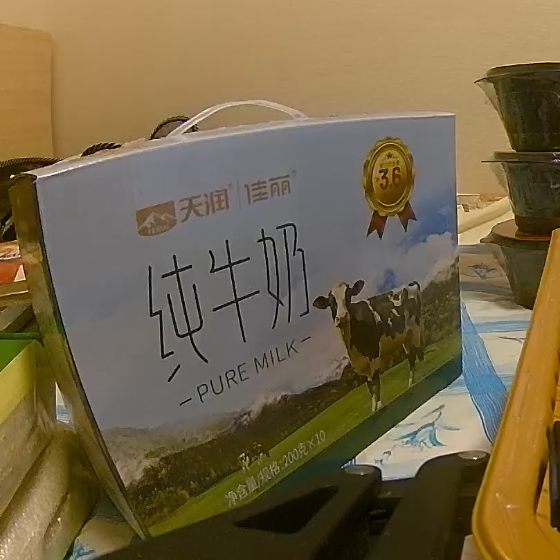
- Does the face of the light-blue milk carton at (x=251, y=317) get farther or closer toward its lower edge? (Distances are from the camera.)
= farther
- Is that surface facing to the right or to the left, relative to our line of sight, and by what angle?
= 34 degrees right
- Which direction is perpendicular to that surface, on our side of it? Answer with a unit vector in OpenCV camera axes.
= [0.59, 0.14, -0.79]
